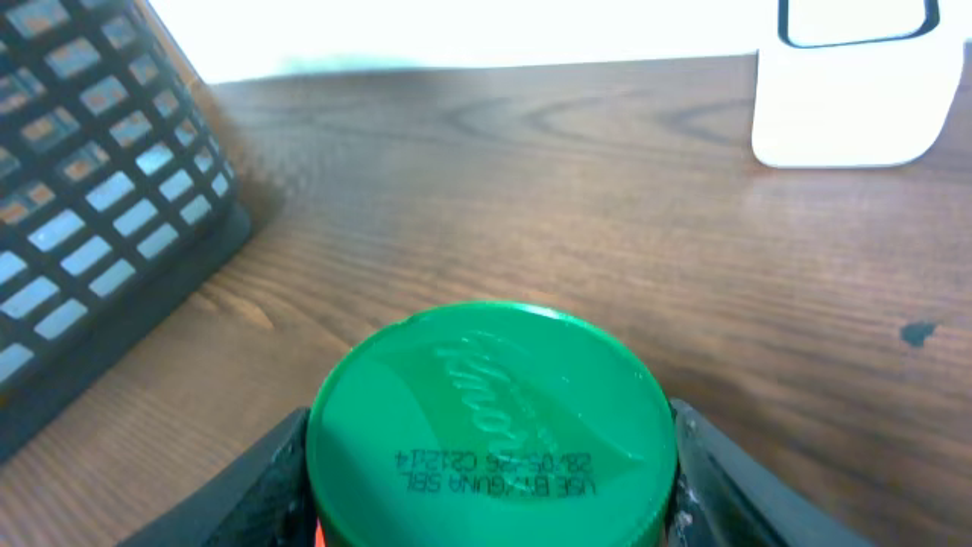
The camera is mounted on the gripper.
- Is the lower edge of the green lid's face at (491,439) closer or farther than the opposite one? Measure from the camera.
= Closer.
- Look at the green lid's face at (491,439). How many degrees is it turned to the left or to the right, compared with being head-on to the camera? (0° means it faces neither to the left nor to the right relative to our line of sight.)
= Right by 1°.
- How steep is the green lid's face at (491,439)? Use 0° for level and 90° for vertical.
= 15°.
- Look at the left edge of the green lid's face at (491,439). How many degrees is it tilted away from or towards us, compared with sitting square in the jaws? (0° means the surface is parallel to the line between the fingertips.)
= 0°.
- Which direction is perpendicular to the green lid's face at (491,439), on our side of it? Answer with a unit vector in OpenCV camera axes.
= x=0.00, y=-0.72, z=-0.70
